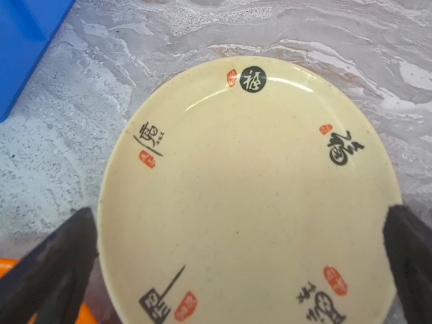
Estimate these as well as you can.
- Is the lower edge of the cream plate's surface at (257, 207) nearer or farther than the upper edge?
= nearer
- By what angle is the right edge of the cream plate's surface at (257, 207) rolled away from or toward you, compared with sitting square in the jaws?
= 1 degree toward
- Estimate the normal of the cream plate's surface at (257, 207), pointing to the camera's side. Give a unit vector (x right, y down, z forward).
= (-0.07, -0.40, -0.91)
